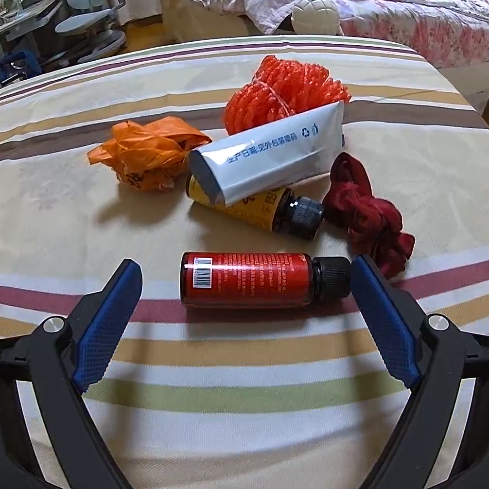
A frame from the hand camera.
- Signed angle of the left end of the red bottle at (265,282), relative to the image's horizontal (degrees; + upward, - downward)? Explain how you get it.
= Ends: left (179,280); right (350,279)
Result: 0
